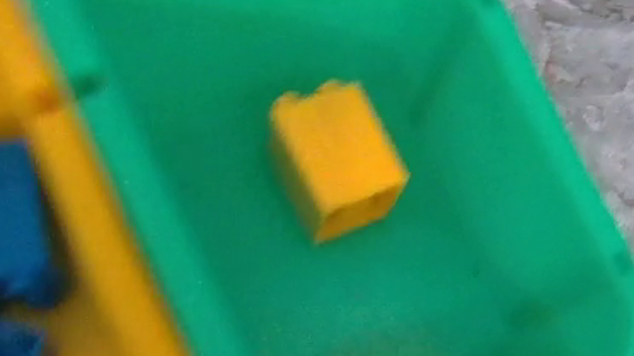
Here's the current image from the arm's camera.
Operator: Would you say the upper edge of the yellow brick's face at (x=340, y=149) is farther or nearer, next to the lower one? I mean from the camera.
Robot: farther
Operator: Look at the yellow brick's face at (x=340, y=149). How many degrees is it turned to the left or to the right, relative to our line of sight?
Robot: 9 degrees right
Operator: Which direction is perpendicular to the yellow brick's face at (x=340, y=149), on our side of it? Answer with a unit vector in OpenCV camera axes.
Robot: (0.10, -0.40, -0.91)
